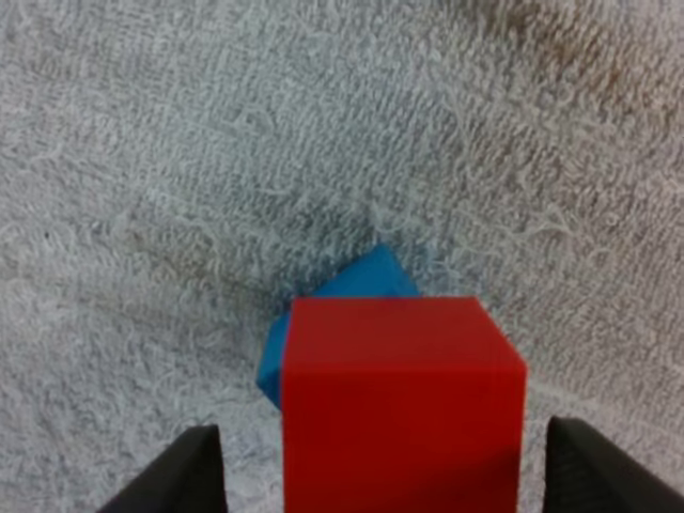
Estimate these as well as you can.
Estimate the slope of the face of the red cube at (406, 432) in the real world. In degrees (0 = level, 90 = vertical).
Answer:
4°.
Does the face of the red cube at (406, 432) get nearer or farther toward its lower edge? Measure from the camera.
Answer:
Farther.
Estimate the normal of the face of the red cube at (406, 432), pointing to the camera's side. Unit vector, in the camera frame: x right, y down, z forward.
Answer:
[0.04, 0.25, -0.97]
